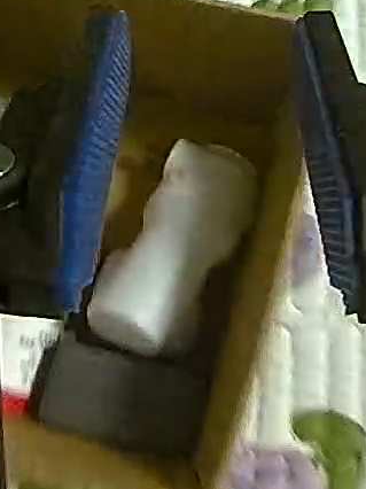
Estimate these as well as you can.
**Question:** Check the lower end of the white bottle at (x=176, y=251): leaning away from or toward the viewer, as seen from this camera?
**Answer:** Toward the viewer

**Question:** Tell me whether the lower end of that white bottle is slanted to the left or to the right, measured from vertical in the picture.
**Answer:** To the left

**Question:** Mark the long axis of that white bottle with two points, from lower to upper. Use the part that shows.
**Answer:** (x=119, y=349) and (x=231, y=150)

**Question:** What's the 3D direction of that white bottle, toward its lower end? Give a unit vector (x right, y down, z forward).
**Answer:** x=-0.43, y=0.83, z=-0.35

